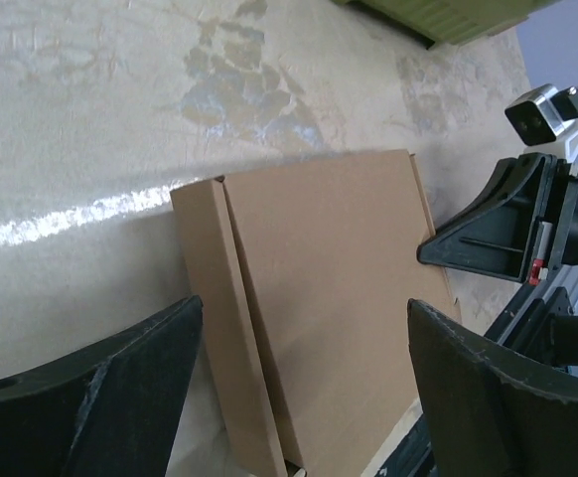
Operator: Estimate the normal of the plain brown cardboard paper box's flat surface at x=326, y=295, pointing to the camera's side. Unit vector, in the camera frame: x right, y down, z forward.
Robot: [0.71, -0.17, -0.68]
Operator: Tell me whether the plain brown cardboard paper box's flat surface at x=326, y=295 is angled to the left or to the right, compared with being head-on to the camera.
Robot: Right
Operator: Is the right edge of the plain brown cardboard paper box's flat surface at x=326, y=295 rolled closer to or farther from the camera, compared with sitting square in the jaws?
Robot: Farther
